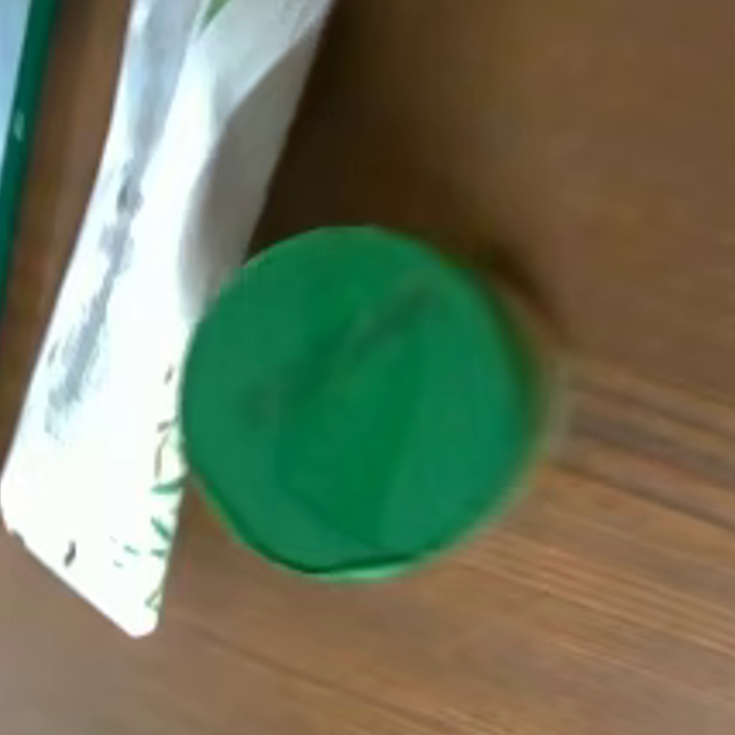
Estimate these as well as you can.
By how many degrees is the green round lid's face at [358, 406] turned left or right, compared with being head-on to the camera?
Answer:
16 degrees left
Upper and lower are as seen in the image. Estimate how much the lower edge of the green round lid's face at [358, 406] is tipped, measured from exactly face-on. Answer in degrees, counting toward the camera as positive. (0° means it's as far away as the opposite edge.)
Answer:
-4
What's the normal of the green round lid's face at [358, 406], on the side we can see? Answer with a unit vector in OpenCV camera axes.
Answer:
[-0.27, 0.03, -0.96]
